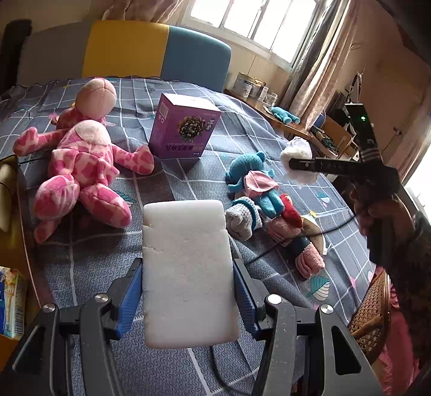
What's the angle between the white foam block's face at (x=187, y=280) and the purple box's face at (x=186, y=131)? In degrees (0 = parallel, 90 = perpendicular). 87 deg
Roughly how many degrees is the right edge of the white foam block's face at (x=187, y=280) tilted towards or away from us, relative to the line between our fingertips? 0 deg
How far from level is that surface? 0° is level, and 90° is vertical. 20 deg
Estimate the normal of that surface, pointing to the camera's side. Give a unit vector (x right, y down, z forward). (0.15, -0.52, -0.84)
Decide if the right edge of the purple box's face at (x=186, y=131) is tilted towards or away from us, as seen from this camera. away
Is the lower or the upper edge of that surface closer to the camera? upper
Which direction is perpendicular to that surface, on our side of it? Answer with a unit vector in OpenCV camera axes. (0.48, 0.75, -0.45)
